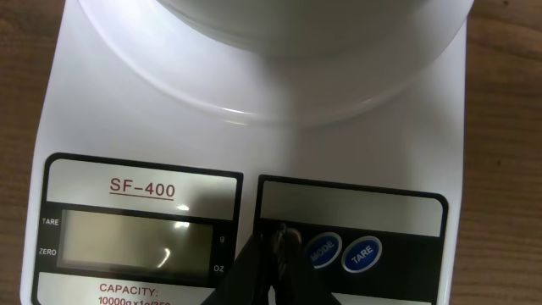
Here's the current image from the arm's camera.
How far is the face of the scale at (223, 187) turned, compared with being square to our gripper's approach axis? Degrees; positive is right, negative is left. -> 2
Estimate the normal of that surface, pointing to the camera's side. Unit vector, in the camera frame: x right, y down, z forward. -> [0.02, -0.02, -1.00]
